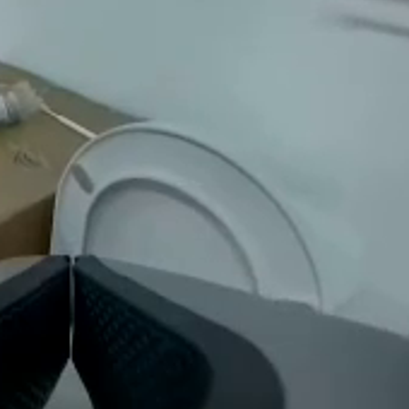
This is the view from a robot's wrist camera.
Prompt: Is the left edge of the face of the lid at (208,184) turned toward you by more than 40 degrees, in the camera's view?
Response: no

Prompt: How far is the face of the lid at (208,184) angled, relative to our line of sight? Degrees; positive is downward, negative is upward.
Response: 19

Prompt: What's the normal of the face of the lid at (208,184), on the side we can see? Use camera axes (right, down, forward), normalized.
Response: x=-0.48, y=0.32, z=-0.82

